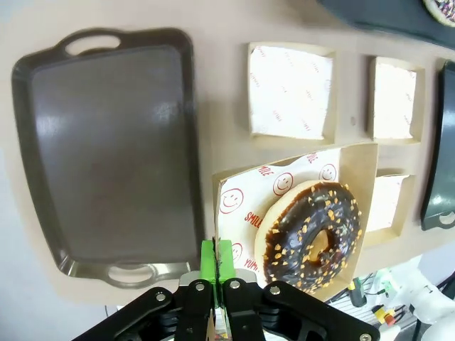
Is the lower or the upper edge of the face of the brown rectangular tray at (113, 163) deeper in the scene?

the lower edge

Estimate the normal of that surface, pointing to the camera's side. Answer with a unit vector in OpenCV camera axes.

x=0.14, y=0.31, z=-0.94

